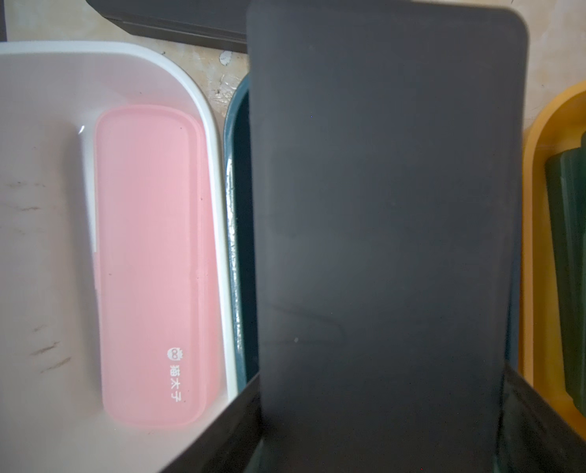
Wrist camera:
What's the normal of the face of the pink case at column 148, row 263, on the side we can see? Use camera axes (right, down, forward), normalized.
[-0.25, 0.07, -0.97]
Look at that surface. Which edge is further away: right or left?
the left edge
